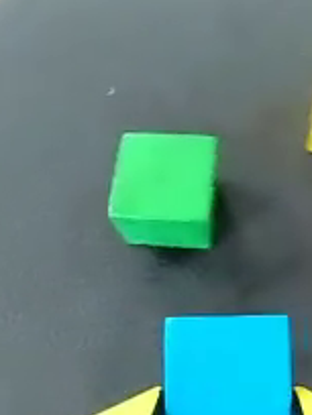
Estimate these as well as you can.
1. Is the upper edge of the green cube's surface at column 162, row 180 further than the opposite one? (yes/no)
yes
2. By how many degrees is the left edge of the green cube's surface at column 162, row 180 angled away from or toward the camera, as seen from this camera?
away by 10°
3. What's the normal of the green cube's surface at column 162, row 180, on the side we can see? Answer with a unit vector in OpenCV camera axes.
x=-0.18, y=-0.35, z=-0.92
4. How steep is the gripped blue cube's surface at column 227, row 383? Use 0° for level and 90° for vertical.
5°
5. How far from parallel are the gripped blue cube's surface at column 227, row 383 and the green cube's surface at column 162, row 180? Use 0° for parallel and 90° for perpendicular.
8°
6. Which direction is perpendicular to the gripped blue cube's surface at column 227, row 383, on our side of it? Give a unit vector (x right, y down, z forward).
x=-0.14, y=-0.47, z=-0.87
